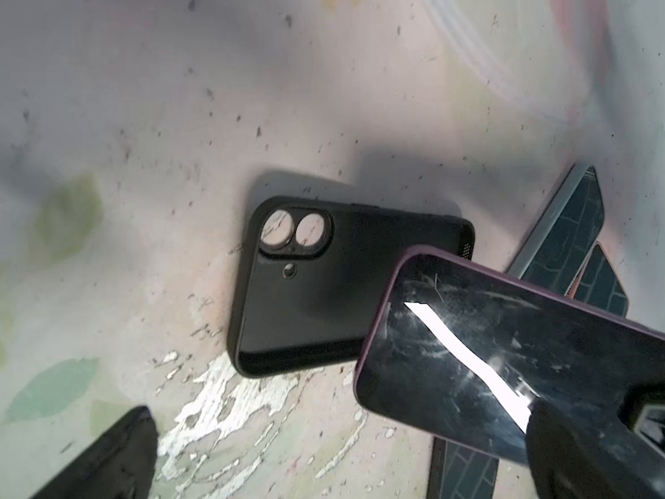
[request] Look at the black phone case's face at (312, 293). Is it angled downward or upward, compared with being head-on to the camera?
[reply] down
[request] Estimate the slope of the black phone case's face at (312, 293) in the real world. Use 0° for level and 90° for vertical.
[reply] 1°
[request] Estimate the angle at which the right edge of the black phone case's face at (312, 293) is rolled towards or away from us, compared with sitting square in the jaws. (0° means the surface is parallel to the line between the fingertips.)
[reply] away by 33°
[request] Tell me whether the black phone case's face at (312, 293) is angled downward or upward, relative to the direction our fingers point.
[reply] up
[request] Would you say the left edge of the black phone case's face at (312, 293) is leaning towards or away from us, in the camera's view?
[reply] towards
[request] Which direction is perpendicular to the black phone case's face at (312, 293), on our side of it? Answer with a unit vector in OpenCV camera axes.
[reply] (0.55, 0.28, -0.79)
